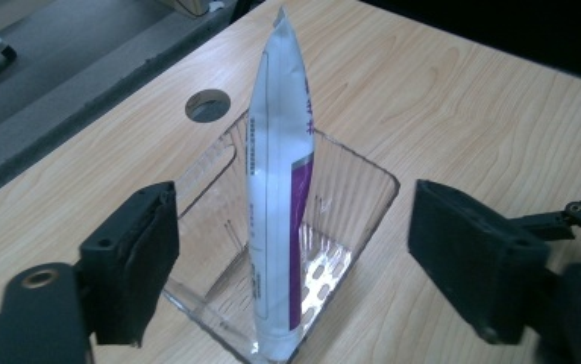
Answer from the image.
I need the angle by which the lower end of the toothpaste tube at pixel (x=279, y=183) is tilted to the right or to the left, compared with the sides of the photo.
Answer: to the left by 2 degrees
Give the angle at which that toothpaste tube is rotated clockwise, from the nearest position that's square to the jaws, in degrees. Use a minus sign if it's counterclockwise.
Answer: 1
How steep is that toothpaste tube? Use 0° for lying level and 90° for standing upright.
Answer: 48 degrees
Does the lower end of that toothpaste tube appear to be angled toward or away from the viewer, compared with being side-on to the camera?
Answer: away from the viewer
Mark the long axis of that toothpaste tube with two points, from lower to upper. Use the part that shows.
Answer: (x=272, y=360) and (x=284, y=8)
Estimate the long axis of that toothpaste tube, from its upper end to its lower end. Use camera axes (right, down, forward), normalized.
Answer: x=-0.04, y=0.96, z=0.28
